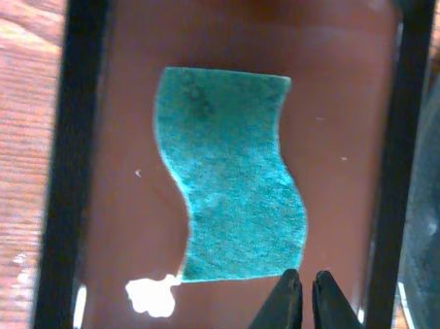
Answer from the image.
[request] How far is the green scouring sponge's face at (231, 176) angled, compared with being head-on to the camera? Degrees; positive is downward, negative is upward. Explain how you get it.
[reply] Normal (right, down, forward): (-0.03, 0.02, -1.00)
Result: 3
